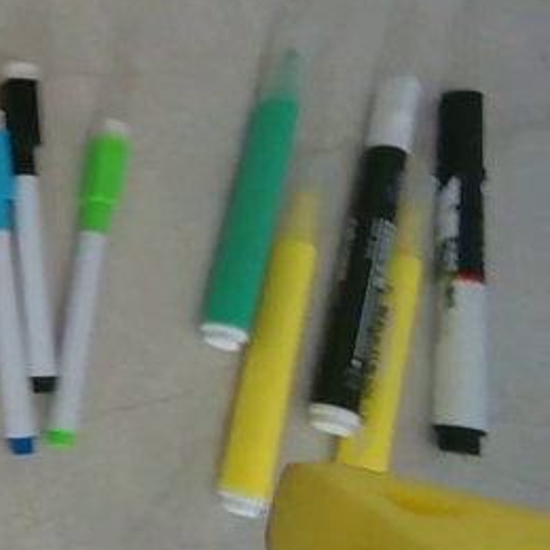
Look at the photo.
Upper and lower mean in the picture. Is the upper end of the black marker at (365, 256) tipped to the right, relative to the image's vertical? Yes
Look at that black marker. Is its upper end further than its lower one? Yes
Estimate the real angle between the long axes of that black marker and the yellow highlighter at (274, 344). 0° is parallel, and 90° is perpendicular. 1 deg
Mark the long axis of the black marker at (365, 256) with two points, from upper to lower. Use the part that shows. (398, 76) and (331, 434)
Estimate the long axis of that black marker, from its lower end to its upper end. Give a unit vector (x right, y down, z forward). (0.20, -0.92, 0.35)
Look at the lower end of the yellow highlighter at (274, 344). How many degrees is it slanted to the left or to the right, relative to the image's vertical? To the left by 12 deg
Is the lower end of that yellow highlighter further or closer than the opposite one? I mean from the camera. Closer
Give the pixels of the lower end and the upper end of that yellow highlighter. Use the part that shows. (238, 514) and (309, 178)
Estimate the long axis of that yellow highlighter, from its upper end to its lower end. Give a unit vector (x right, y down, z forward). (-0.20, 0.92, -0.33)
